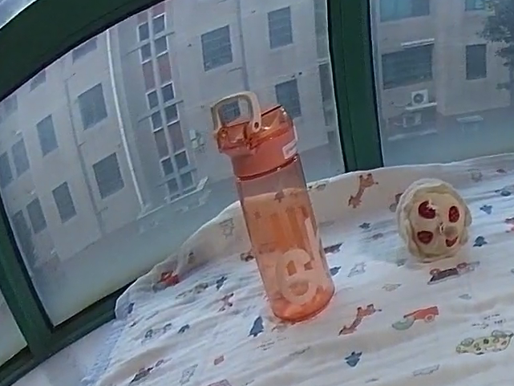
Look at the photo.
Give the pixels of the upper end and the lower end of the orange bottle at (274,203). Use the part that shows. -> (246,88) and (312,315)
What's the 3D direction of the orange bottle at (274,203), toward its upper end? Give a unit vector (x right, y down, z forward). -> [-0.34, -0.90, -0.26]
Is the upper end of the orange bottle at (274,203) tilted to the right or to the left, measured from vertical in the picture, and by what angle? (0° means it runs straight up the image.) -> 16 deg left.
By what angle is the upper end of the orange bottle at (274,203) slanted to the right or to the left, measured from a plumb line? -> 2 deg left.
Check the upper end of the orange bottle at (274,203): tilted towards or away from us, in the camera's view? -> Towards.
